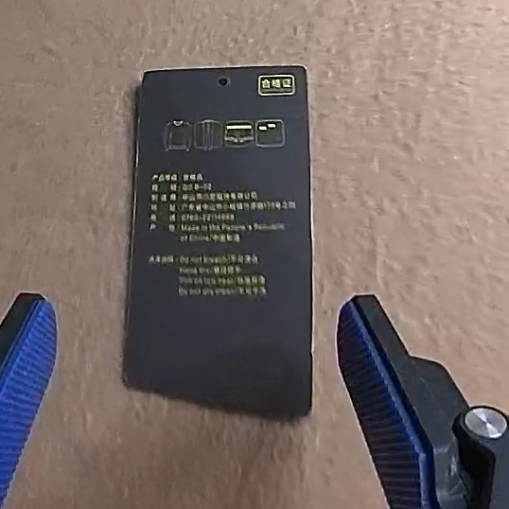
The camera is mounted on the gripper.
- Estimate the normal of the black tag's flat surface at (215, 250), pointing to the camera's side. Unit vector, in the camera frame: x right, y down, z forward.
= x=-0.10, y=-0.18, z=-0.98
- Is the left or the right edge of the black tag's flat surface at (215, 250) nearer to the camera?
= the right edge
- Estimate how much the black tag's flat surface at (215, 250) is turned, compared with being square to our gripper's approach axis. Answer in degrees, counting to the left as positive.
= 14
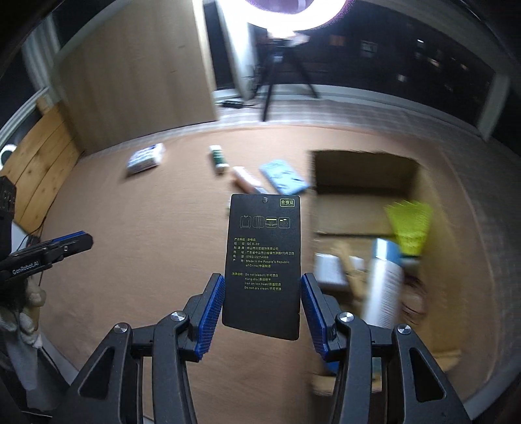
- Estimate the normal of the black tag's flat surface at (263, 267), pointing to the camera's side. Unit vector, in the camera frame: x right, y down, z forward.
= x=-0.07, y=-0.42, z=-0.91
